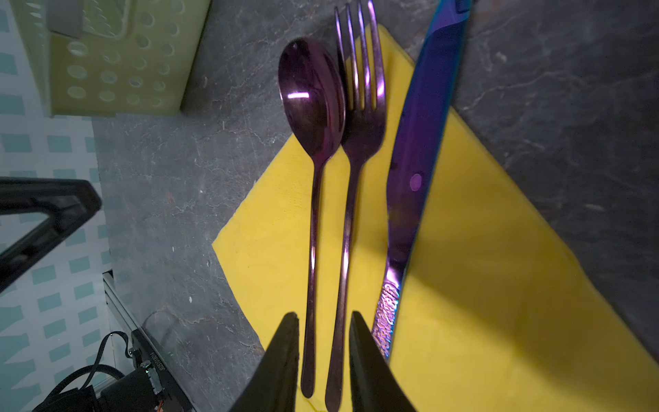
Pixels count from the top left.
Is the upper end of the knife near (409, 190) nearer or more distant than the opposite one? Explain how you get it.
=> Ends: upper (443, 0); lower (378, 357)
Axis, lower to upper (right, down, forward): x=0.11, y=-0.96, z=-0.27
Result: nearer
